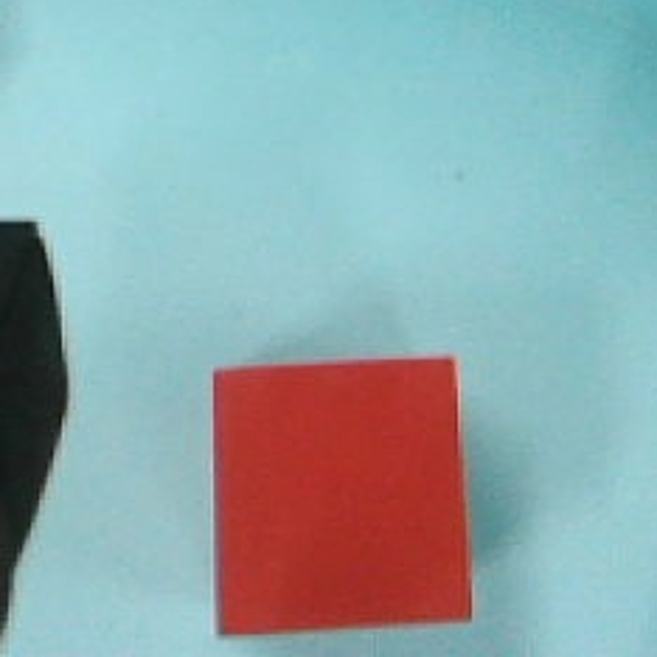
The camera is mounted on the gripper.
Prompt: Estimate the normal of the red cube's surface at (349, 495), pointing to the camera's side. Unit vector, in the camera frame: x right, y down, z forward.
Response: x=0.03, y=-0.13, z=-0.99

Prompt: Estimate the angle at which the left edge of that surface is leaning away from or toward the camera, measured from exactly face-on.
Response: toward by 3°

